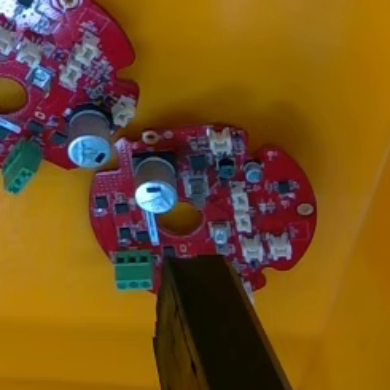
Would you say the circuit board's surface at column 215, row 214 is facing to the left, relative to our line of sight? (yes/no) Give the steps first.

Normal (right, down, forward): (0.12, 0.63, -0.77)
Result: no

